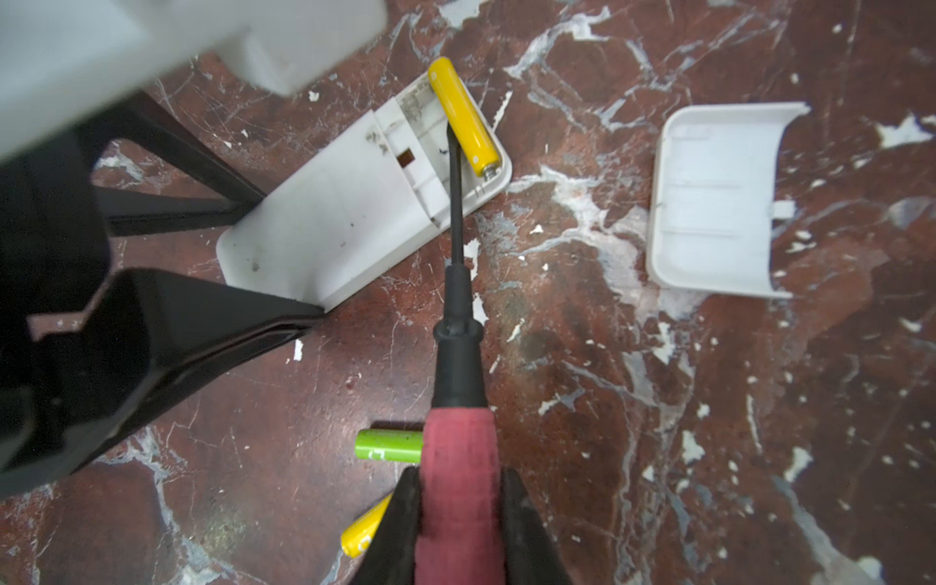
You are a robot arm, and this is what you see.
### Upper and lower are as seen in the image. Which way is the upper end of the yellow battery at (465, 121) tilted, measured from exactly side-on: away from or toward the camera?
Away.

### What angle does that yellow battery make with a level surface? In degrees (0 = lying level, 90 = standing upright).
4°.

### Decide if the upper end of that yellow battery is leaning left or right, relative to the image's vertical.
Left.

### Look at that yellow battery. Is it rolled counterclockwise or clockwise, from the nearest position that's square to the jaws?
Counterclockwise.

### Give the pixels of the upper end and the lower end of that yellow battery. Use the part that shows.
(435, 60) and (492, 176)

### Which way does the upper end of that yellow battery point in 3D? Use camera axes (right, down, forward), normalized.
(-0.43, -0.89, 0.12)

